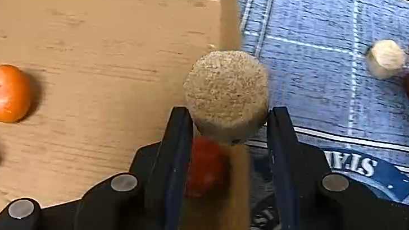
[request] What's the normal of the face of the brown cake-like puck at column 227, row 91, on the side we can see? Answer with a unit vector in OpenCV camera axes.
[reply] x=-0.14, y=-0.38, z=-0.91
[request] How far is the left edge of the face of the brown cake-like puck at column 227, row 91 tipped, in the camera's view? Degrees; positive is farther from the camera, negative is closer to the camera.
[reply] 5
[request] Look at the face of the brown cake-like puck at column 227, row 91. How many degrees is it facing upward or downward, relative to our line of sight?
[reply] 26 degrees up
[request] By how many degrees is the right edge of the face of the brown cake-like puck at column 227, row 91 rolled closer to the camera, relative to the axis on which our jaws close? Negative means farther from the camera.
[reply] 5
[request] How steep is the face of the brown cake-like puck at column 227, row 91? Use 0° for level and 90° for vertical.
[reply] 12 degrees
